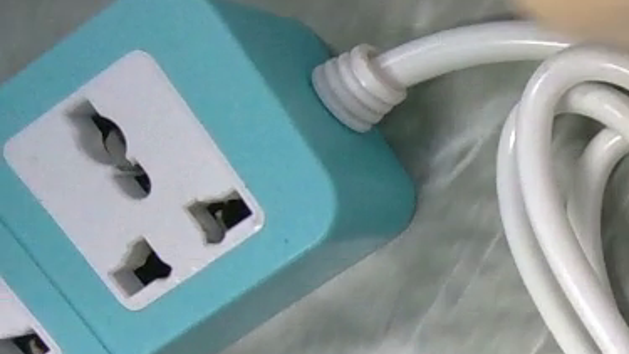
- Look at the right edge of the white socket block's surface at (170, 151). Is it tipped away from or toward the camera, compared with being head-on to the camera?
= toward
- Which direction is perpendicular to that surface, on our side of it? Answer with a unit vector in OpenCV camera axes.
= [-0.51, 0.02, -0.86]
